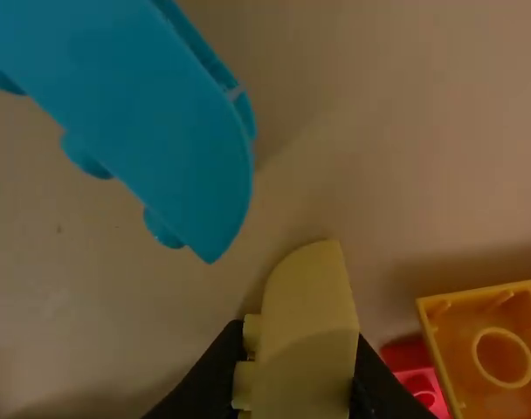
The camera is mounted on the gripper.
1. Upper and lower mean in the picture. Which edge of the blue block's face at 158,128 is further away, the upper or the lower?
lower
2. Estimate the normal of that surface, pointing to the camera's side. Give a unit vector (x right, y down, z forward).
[0.02, 0.40, -0.92]
